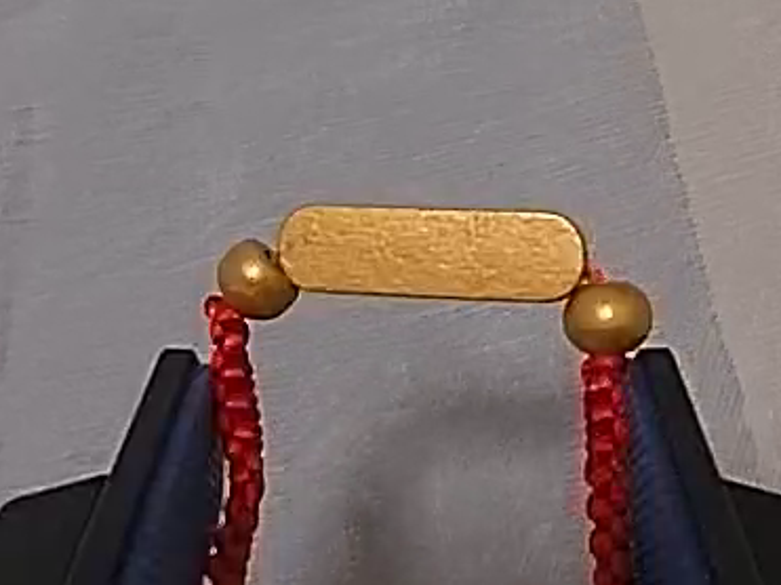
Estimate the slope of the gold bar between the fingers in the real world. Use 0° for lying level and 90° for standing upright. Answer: 0 degrees
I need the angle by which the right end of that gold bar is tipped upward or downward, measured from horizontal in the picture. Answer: Downward by 2 degrees
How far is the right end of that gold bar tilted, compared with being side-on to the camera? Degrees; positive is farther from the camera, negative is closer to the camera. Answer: -8
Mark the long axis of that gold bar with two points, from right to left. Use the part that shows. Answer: (588,260) and (272,249)
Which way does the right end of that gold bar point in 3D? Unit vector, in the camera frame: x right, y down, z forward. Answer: [0.99, 0.04, -0.16]
